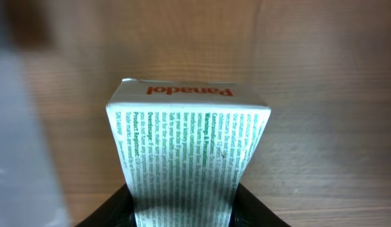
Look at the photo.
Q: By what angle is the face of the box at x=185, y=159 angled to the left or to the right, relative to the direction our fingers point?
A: 3 deg right.
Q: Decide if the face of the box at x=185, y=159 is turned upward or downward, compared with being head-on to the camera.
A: Down.
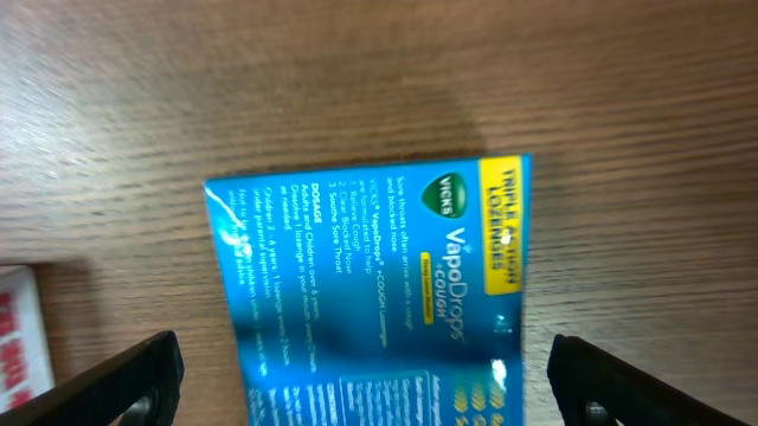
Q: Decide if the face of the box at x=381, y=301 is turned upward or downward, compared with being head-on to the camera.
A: Down.
